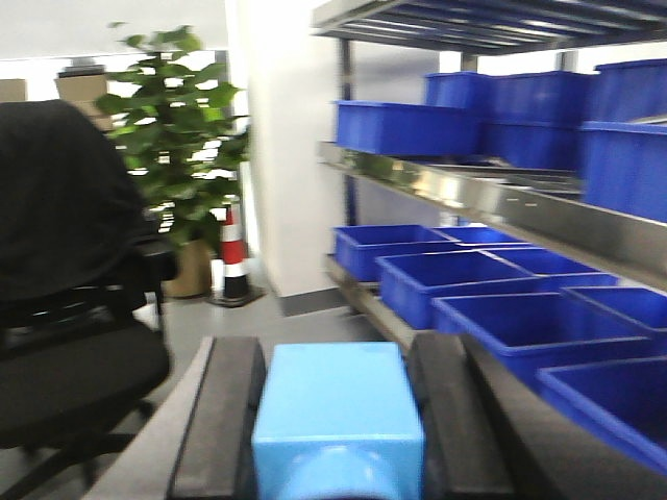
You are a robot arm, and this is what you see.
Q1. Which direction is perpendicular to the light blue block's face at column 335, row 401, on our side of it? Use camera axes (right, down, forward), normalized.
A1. (0.00, -0.94, -0.35)

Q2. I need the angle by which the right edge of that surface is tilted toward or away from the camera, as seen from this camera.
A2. 0 degrees

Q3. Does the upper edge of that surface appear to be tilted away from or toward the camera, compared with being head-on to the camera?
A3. away from the camera

